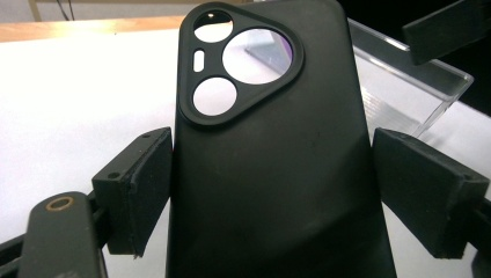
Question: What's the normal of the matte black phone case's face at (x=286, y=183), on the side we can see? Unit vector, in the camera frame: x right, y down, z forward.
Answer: x=-0.05, y=-0.23, z=-0.97

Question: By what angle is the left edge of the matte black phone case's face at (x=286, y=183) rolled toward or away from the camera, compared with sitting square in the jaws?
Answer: 3° away

